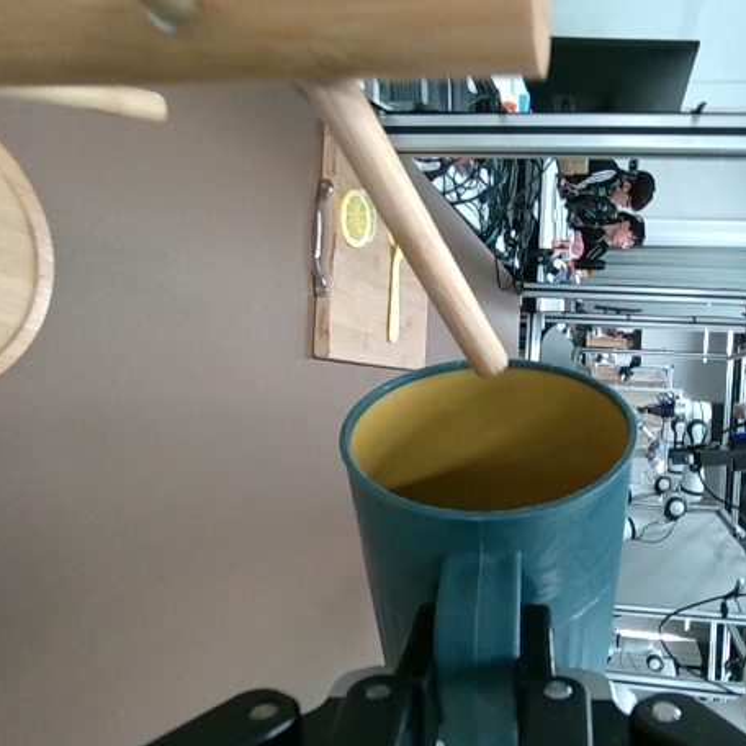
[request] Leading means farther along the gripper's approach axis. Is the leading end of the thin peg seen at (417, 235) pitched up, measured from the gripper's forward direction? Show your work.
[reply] Ends: lower (497, 374); upper (325, 75)
Axis, upper to lower (right, down, forward): [0.51, 0.70, 0.50]
Fingers: [0.23, -0.05, 0.97]
Result: No.
